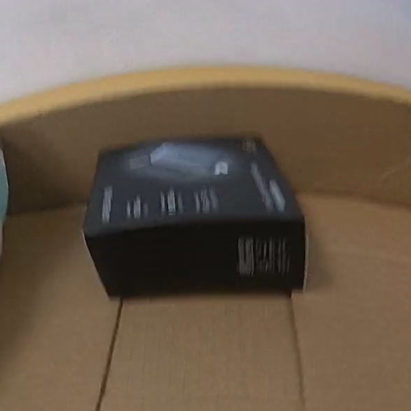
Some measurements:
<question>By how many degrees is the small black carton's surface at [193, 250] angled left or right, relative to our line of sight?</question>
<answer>2° right.</answer>
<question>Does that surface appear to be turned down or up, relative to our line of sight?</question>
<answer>Down.</answer>
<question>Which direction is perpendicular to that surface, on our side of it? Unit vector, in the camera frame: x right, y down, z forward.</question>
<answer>x=0.06, y=0.48, z=-0.88</answer>
